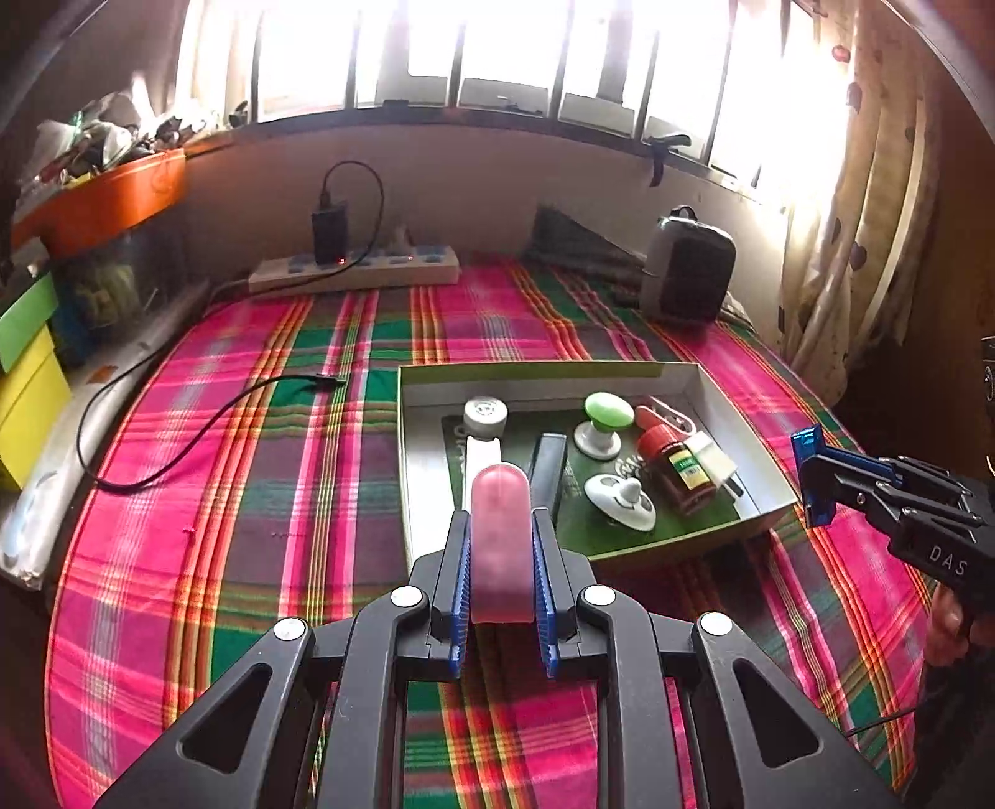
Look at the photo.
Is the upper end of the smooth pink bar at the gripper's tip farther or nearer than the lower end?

farther

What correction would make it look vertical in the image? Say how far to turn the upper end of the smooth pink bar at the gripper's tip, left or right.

0°

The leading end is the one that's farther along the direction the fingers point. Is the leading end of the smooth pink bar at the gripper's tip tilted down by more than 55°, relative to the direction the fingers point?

nope

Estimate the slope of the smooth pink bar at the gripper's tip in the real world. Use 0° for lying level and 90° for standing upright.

17°

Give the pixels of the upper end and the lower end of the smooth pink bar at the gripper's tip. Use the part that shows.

<501, 462> and <500, 623>

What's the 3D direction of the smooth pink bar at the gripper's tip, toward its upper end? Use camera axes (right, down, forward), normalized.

x=0.01, y=-0.84, z=0.54

